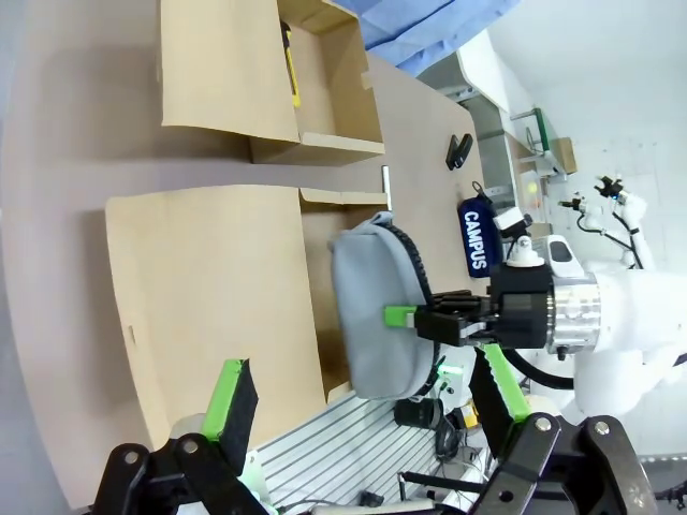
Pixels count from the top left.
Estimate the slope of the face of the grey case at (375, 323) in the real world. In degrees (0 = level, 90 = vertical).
76°
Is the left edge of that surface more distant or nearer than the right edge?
More distant
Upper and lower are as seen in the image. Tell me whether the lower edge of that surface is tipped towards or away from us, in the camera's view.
Away
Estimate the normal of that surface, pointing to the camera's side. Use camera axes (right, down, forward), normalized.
[-0.41, 0.10, -0.91]
